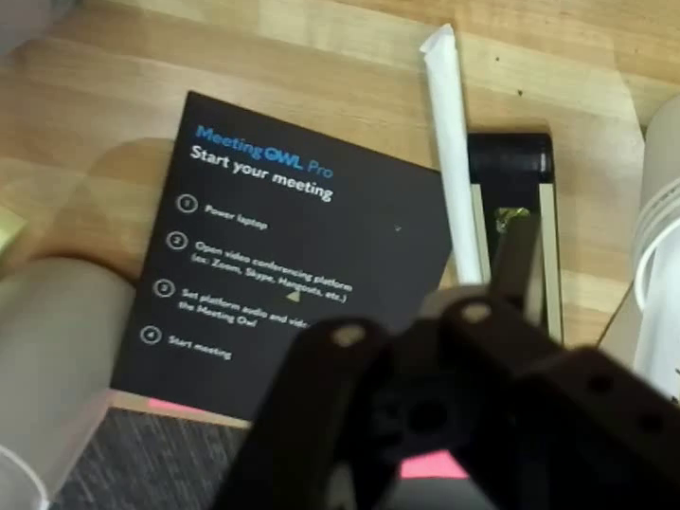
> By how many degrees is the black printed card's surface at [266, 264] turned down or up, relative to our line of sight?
22 deg down
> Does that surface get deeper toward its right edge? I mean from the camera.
No
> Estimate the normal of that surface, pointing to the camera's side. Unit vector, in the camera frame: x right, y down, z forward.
(-0.20, 0.35, -0.92)
